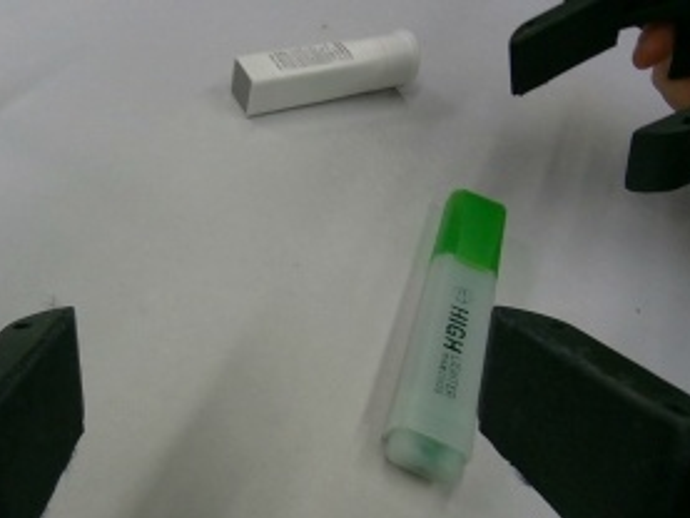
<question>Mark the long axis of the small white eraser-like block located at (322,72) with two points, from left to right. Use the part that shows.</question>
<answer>(232,90) and (419,53)</answer>
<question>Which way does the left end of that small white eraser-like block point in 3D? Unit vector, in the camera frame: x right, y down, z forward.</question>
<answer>x=-0.84, y=0.27, z=-0.48</answer>
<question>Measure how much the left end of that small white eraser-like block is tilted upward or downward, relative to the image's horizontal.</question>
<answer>11 degrees down</answer>
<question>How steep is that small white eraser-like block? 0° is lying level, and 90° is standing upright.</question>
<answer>4 degrees</answer>
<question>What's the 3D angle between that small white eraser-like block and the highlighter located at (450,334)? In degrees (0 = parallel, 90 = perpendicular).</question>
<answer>45 degrees</answer>
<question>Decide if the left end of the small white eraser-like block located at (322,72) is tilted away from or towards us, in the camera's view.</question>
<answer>towards</answer>
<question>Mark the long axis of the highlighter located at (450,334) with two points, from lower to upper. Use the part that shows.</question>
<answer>(424,477) and (475,191)</answer>
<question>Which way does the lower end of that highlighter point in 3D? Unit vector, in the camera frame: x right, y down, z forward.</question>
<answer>x=-0.24, y=0.69, z=-0.68</answer>
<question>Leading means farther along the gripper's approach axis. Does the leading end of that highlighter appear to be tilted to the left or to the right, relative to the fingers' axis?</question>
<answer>right</answer>
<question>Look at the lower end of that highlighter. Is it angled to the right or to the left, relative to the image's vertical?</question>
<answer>left</answer>
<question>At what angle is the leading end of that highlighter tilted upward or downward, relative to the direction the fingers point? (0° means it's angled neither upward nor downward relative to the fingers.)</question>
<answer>35 degrees up</answer>
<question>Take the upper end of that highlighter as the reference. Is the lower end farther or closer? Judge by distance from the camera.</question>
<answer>closer</answer>
